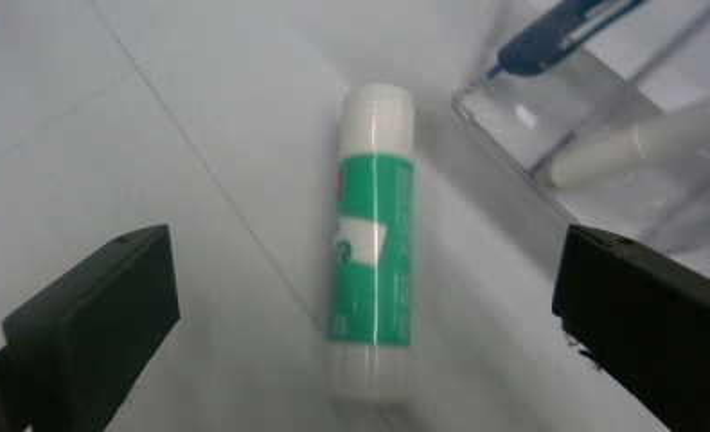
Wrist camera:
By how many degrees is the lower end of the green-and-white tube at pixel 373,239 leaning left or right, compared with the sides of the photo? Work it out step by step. Ends: lower 364,400; upper 381,85
Result: left by 3°
